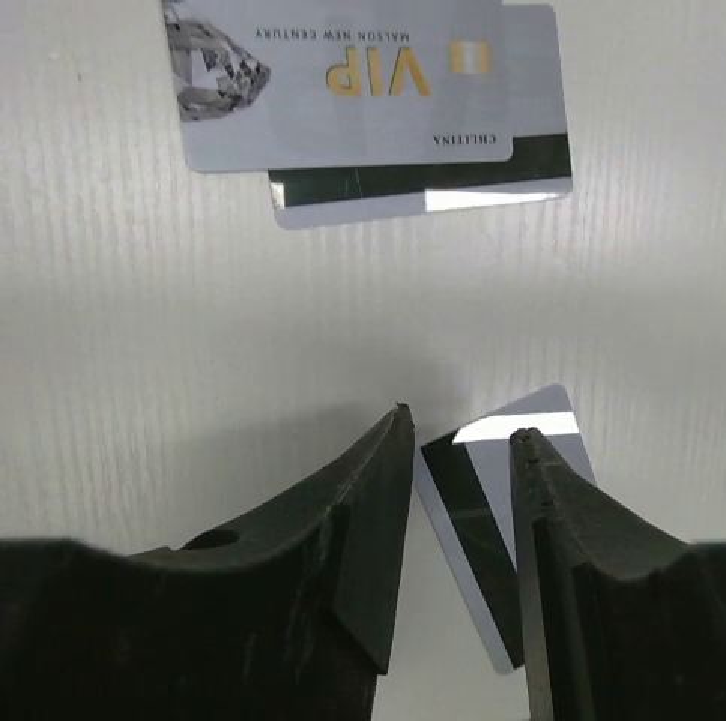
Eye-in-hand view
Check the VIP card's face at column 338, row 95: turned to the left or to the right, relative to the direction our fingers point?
Right
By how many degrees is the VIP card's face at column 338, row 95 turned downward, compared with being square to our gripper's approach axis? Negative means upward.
-41
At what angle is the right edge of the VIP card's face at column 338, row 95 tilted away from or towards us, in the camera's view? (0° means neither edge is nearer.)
Away by 5°
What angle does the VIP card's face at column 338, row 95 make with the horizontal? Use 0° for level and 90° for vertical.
0°
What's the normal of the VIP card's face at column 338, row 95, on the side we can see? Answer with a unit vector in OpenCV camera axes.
x=0.11, y=0.13, z=-0.98
